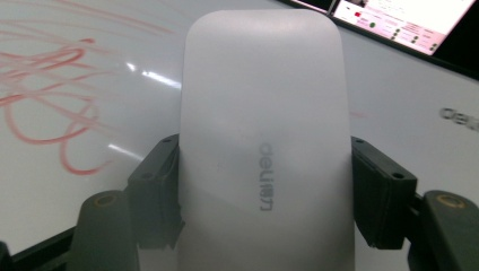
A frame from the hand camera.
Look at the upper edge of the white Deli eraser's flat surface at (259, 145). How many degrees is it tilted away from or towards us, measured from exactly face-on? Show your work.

Normal (right, down, forward): [-0.03, -0.12, -0.99]
Result: Away by 5 degrees

